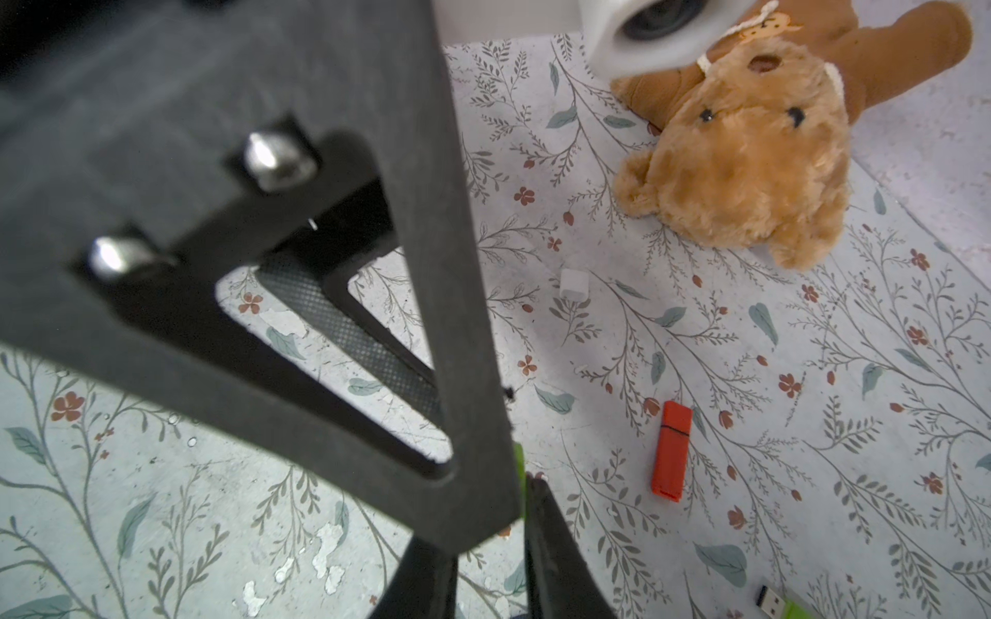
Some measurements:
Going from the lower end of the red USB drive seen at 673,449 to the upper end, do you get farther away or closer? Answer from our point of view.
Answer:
Farther away
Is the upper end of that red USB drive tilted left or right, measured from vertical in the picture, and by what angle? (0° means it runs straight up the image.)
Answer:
Right by 9 degrees
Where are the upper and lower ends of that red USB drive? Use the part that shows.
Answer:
680,403 and 665,498
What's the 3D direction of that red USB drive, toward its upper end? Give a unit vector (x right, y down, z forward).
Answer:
[0.36, -0.86, 0.37]
